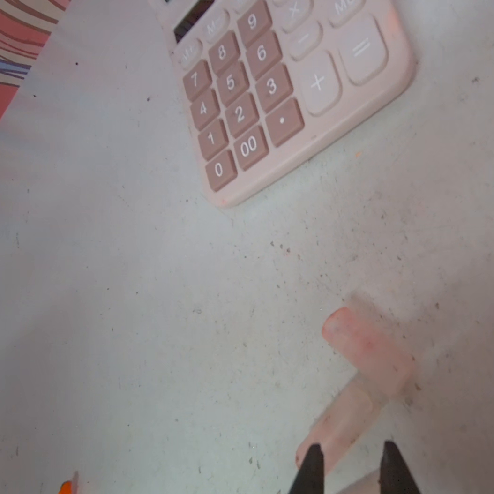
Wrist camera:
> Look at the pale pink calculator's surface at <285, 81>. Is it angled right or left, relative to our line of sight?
left
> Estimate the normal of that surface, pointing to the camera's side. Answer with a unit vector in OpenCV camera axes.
(-0.68, -0.07, -0.73)
